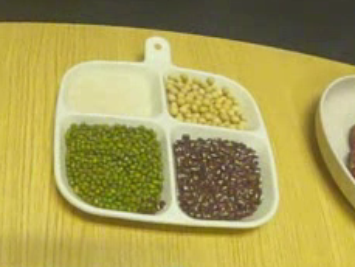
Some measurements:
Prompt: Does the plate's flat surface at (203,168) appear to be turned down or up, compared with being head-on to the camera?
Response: Up

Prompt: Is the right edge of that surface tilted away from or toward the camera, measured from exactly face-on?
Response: Away

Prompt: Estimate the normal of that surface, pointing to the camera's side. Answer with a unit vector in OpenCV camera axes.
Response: (0.25, -0.65, -0.72)

